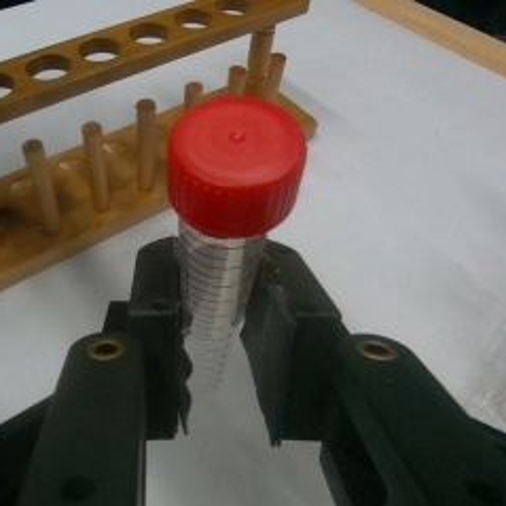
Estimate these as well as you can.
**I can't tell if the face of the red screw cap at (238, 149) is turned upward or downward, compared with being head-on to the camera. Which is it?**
up

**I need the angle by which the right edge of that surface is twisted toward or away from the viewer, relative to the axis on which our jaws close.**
0 degrees

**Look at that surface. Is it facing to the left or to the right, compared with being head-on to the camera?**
right

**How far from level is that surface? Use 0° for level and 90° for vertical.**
5 degrees

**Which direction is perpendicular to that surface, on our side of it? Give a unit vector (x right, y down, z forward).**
(0.16, -0.53, -0.84)

